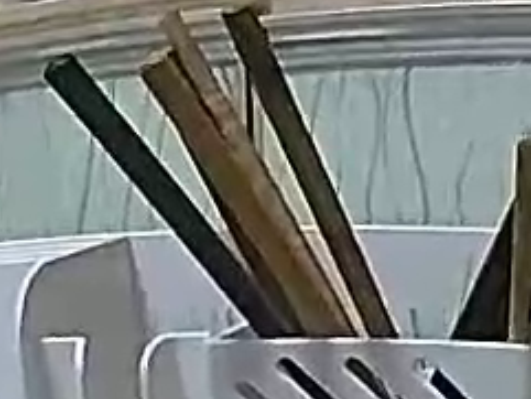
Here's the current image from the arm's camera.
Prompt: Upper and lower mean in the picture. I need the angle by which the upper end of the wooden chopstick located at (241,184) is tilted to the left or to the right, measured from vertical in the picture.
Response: 31° to the left

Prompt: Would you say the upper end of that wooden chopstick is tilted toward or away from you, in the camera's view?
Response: toward me

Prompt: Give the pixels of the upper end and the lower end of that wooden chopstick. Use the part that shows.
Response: (149,31) and (332,339)

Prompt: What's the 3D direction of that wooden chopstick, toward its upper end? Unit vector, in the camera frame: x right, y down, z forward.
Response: [-0.43, -0.77, -0.47]

